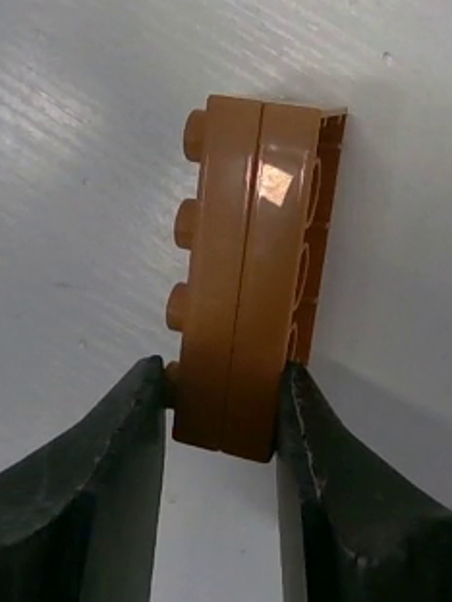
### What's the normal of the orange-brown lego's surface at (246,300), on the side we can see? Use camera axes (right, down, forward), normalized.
[-0.25, 0.20, -0.95]

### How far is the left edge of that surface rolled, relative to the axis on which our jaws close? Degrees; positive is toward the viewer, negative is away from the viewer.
-12

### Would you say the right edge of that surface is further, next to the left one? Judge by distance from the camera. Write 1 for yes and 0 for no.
0

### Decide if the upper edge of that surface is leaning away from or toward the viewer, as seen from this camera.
Toward the viewer.

